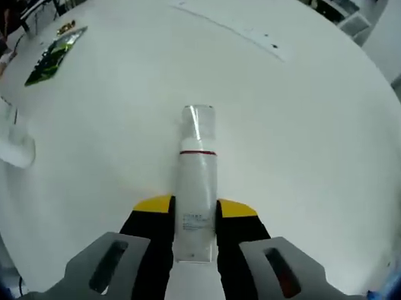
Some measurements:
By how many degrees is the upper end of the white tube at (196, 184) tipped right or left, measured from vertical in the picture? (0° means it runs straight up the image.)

Right by 1°.

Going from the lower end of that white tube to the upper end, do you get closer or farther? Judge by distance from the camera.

Farther.

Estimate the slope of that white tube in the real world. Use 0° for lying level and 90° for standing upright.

2°.

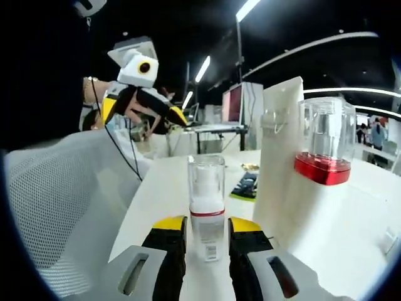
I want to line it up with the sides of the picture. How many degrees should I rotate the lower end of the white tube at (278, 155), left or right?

Turn it right by 7°.

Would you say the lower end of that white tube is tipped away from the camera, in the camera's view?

Yes.

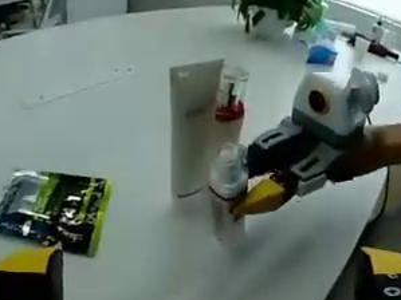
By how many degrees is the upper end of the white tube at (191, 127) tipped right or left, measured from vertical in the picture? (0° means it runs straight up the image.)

Right by 3°.

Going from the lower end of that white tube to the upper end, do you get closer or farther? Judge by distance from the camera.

Closer.

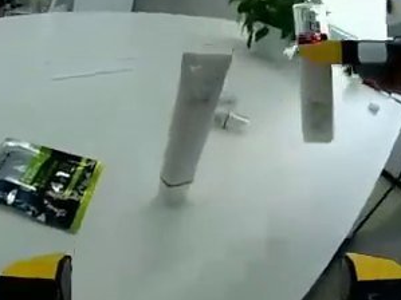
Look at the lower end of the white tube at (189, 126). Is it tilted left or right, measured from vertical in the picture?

Left.

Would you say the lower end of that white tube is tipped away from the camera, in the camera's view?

Yes.

